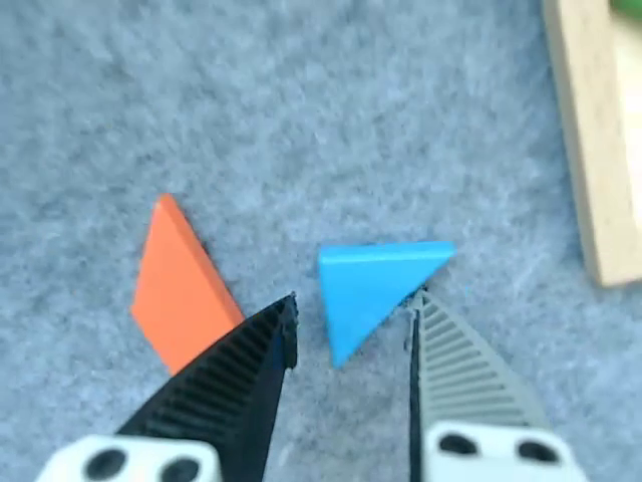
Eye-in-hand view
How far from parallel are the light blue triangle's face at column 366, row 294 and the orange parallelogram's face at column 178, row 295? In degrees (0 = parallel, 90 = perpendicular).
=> 5°
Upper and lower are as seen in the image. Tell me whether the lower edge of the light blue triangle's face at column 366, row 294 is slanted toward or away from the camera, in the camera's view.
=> away
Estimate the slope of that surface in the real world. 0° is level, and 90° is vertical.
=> 4°
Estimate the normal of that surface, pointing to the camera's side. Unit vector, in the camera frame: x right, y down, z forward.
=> [-0.04, 0.40, -0.92]
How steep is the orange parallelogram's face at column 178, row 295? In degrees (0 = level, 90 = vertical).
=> 2°
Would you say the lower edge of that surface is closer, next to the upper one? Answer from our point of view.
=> no
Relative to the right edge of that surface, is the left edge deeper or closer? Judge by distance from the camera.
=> deeper
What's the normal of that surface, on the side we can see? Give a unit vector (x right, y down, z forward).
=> [-0.10, 0.35, -0.93]
